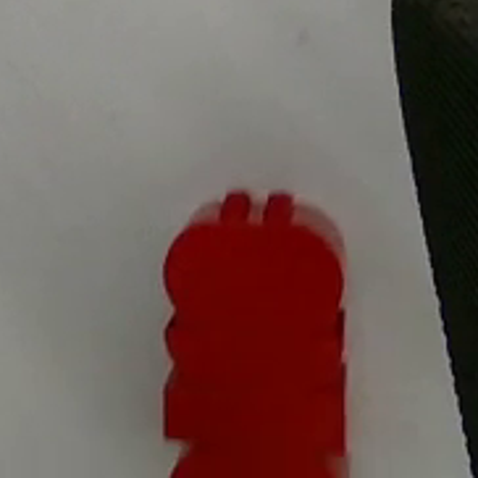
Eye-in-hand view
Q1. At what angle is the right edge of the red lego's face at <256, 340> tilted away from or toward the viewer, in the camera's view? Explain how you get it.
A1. Normal (right, down, forward): [-0.13, 0.26, -0.96]
Result: toward by 7 degrees

